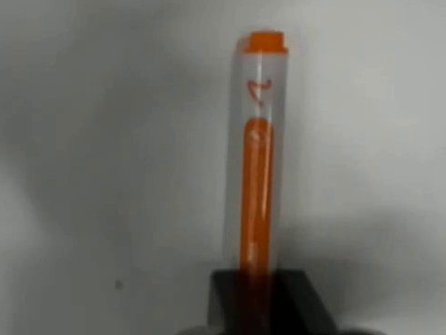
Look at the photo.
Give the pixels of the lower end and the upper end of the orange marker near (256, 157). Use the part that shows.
(248, 276) and (263, 31)
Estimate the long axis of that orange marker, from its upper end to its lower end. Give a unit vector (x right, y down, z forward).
[-0.05, 1.00, 0.02]
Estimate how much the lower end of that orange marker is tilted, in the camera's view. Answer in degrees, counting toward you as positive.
0
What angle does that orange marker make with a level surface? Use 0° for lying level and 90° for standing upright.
4 degrees
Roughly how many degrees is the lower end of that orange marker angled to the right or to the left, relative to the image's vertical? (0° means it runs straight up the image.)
Left by 3 degrees
